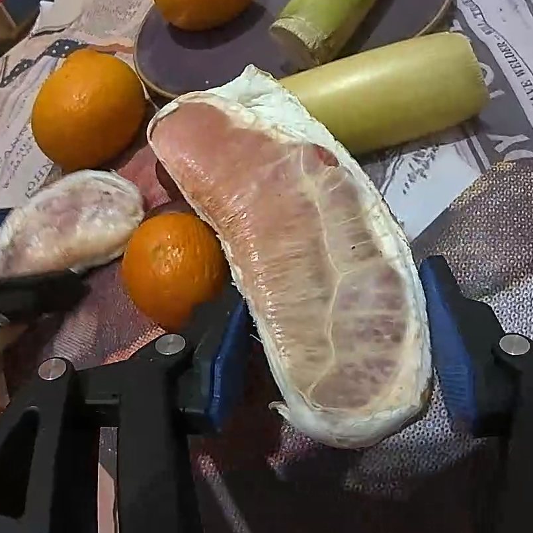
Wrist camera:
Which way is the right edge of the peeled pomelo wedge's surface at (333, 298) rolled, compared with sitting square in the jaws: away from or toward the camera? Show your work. Normal (right, down, forward): [0.04, -0.38, -0.92]
Line between the fingertips: [0.99, 0.02, -0.17]
Result: Away from the camera
